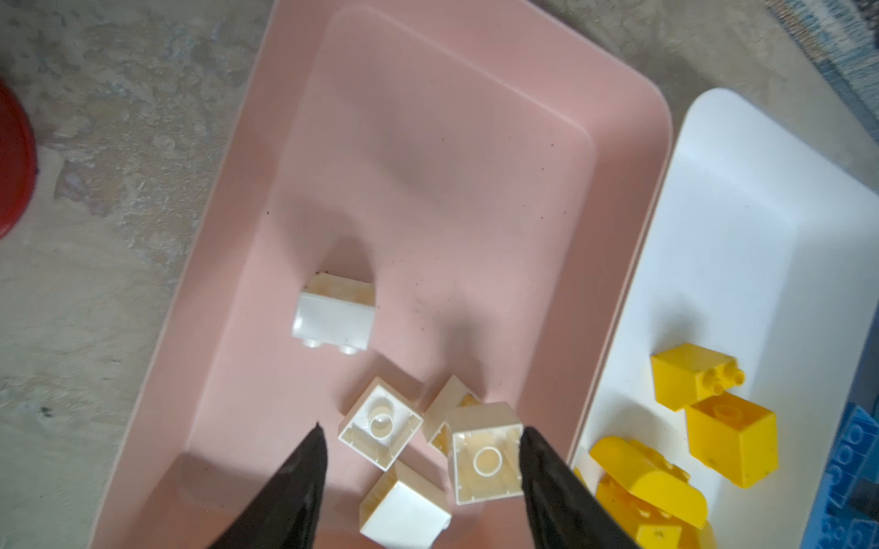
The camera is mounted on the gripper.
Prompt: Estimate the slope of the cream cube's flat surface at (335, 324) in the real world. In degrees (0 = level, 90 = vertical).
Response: 5 deg.

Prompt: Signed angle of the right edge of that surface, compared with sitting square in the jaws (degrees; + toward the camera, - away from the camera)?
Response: -11

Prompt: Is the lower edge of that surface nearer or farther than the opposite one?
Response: Farther.

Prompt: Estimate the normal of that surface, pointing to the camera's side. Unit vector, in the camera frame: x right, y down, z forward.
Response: x=0.26, y=0.17, z=-0.95

